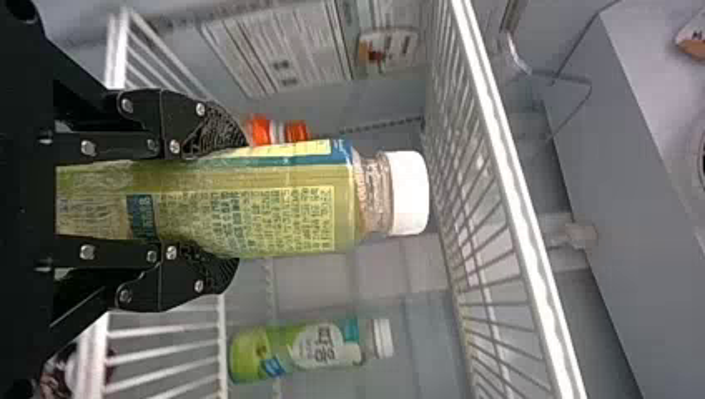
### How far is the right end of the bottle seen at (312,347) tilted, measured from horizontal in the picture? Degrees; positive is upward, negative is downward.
9

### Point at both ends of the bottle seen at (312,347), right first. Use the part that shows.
(391,334) and (228,360)

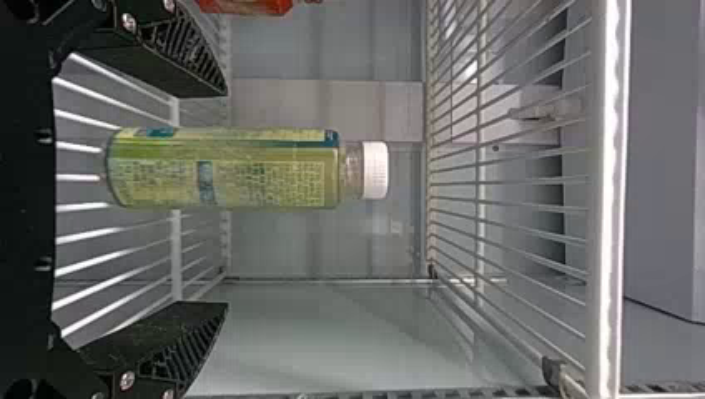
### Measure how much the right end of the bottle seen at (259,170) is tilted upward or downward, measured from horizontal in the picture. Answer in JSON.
{"direction": "down", "degrees": 2}

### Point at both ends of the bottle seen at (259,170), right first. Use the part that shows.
(388,174) and (105,165)

